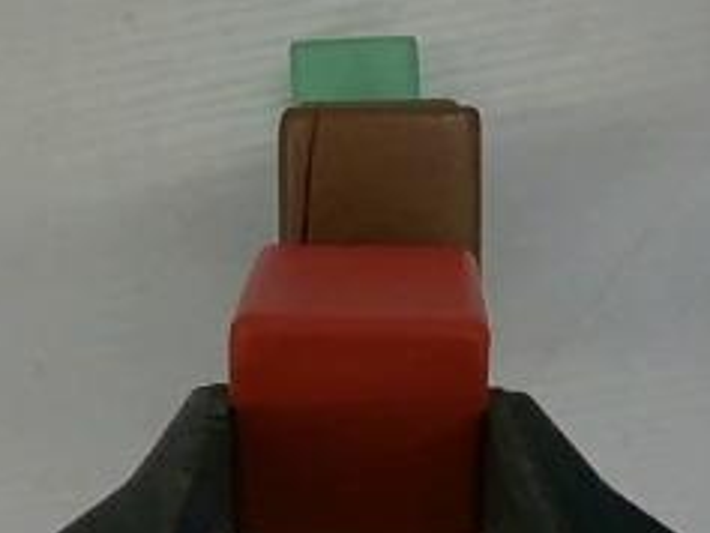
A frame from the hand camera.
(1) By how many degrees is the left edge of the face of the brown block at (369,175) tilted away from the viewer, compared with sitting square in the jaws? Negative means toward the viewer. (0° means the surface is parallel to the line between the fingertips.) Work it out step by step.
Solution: Normal (right, down, forward): (0.00, 0.09, -1.00)
Line between the fingertips: (1.00, 0.00, -0.03)
Result: -2
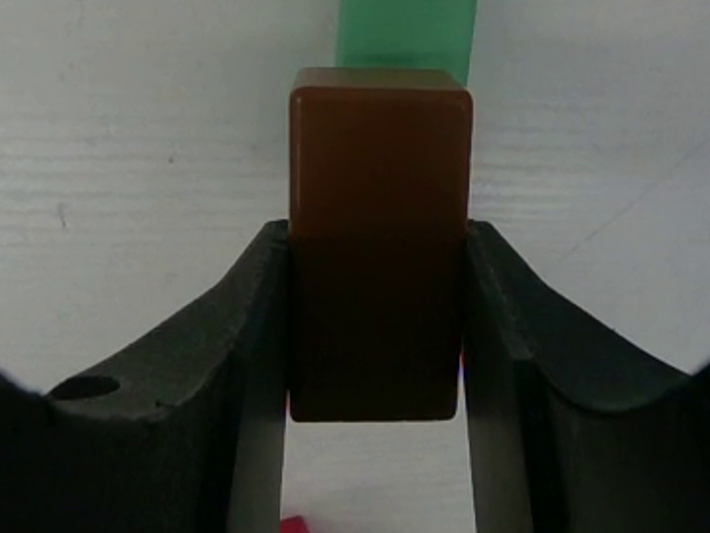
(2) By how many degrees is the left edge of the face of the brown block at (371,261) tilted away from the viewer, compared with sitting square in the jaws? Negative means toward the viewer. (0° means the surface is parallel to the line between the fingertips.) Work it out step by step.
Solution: Normal (right, down, forward): (0.04, 0.33, -0.94)
Line between the fingertips: (1.00, 0.00, -0.05)
Result: -5
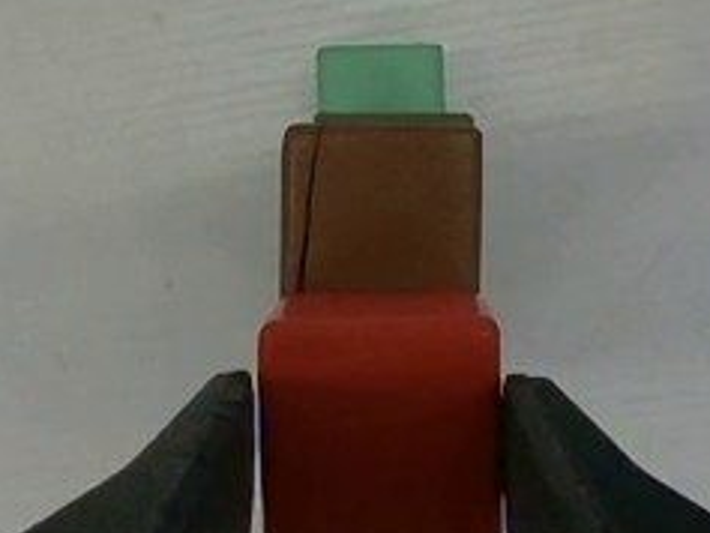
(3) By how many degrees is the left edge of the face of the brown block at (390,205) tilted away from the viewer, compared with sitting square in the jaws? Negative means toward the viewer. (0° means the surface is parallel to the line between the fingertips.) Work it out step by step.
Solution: Normal (right, down, forward): (0.07, -0.05, -1.00)
Line between the fingertips: (1.00, 0.00, -0.04)
Result: -6
